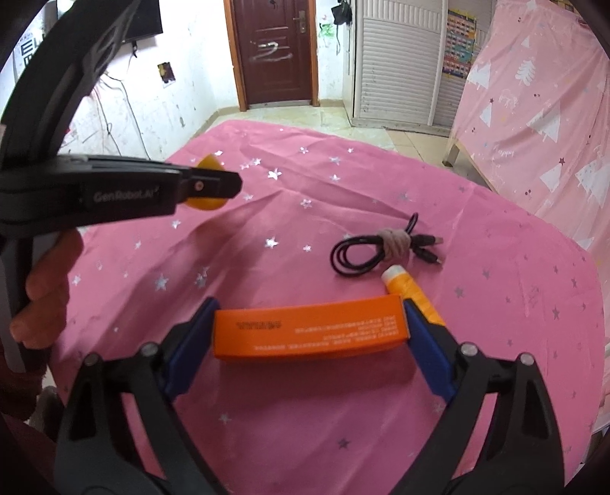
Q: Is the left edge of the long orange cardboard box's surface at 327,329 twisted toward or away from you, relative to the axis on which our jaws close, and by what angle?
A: Away by 3 deg
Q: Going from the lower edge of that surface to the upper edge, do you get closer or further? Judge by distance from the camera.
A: Further
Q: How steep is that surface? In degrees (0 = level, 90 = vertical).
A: 5 deg
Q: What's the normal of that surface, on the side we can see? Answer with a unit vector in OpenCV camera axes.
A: x=-0.06, y=-0.52, z=-0.85
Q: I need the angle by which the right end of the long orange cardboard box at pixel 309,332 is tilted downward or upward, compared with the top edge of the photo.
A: Up by 6 deg
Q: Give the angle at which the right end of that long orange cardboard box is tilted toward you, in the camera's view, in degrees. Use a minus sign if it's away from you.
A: 0
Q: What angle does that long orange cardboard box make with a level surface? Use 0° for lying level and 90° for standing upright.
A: 0 deg
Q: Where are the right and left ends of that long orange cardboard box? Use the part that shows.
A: 406,316 and 211,336
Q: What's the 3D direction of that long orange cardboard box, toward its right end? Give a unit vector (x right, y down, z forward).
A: x=0.99, y=-0.10, z=0.01
